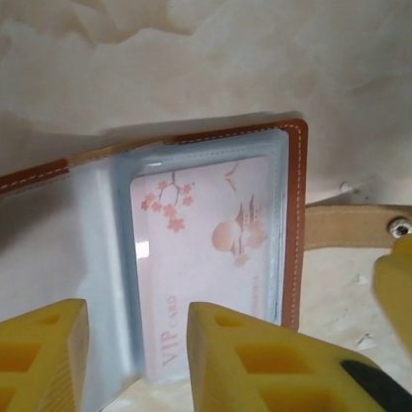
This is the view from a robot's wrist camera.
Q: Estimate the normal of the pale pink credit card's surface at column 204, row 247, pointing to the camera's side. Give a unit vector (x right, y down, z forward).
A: [0.49, 0.33, -0.81]
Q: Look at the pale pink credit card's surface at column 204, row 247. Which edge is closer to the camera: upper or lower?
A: Upper.
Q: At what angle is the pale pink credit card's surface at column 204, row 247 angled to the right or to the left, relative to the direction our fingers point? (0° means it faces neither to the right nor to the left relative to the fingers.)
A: 20 degrees right.
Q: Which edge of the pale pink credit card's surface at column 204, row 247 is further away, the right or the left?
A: Right.
